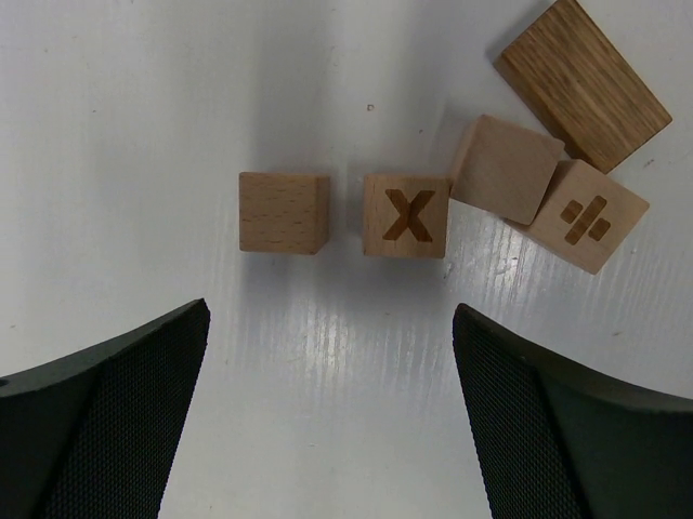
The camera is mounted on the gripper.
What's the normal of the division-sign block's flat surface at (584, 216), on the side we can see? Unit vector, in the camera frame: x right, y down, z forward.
(-0.10, 0.19, -0.98)

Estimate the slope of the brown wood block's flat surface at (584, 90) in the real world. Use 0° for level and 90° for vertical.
0 degrees

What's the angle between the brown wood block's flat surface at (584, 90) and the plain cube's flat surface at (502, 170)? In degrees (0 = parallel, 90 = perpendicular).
1 degree

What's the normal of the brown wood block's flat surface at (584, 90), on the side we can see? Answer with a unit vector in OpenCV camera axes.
(-0.10, 0.20, -0.97)

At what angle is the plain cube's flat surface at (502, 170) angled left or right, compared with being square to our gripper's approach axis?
8 degrees left

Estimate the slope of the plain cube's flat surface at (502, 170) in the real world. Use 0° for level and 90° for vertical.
1 degree

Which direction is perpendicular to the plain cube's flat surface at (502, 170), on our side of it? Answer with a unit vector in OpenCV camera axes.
(-0.12, 0.20, -0.97)

